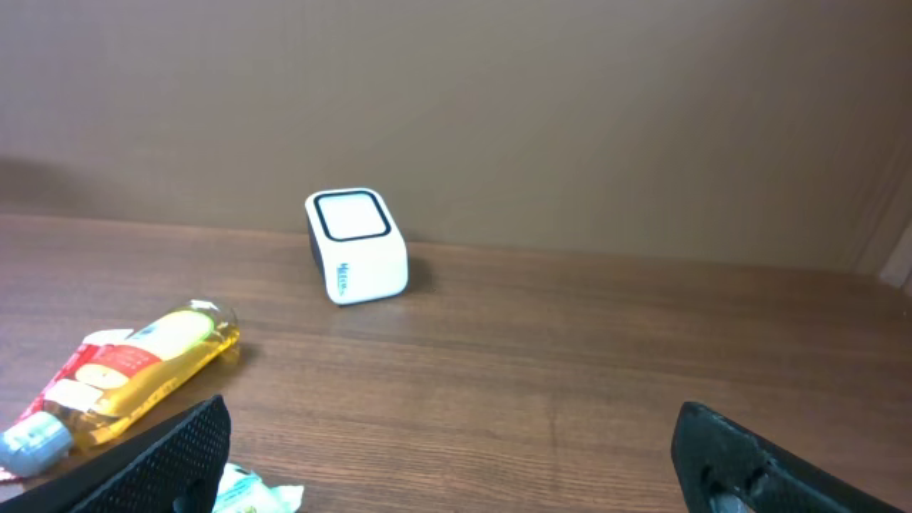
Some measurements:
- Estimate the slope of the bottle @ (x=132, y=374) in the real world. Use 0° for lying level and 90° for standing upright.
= 4°.
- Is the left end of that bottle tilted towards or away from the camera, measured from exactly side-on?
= Towards.
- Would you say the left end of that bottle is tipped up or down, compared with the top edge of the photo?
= Down.
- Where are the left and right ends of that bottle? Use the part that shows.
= (x=0, y=464) and (x=228, y=307)
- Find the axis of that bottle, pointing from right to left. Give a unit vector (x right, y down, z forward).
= (-0.37, 0.44, -0.82)
